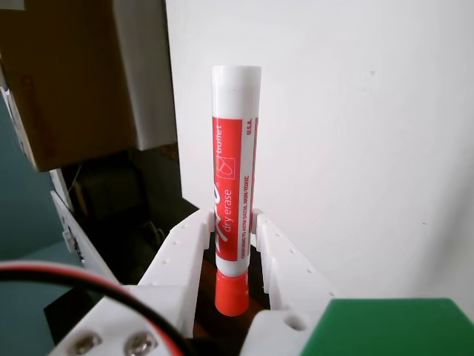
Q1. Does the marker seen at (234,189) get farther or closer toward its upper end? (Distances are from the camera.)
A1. Closer

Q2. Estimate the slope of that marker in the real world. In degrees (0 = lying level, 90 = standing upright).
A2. 2°

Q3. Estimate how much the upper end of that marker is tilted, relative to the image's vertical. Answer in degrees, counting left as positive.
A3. -1

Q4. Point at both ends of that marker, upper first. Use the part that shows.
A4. (237,66) and (231,316)

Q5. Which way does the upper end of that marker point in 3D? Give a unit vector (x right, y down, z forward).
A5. x=0.02, y=-0.91, z=-0.41

